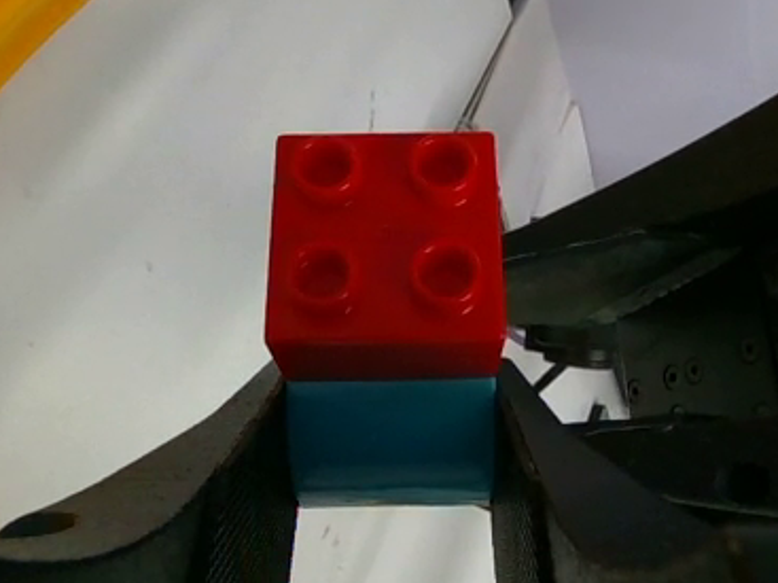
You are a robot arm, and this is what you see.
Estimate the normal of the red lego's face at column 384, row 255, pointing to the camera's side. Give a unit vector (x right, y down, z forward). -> x=-0.03, y=-0.33, z=-0.94
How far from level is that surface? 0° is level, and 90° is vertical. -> 66 degrees
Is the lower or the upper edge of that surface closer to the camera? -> The lower edge
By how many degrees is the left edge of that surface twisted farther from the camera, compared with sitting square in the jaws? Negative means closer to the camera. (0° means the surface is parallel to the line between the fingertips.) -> -1
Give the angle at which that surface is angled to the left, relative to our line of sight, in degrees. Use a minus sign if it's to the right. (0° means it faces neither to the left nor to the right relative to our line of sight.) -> 2
